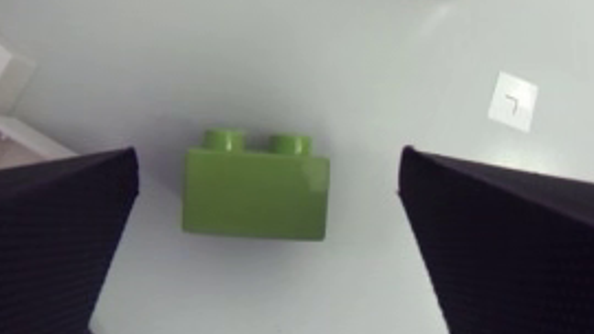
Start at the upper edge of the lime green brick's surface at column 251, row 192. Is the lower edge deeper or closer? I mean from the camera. deeper
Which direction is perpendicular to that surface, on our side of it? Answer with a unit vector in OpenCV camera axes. x=0.09, y=0.10, z=-0.99
